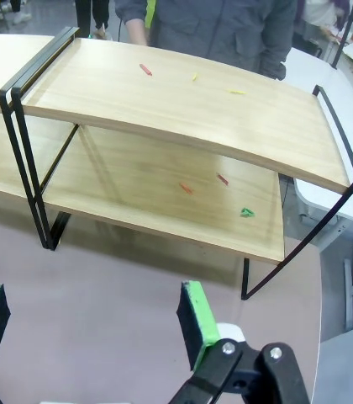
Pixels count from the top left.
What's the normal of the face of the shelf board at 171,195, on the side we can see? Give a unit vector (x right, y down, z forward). x=0.21, y=-0.60, z=-0.77
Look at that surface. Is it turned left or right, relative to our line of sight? Right.
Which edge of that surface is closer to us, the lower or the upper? Lower.
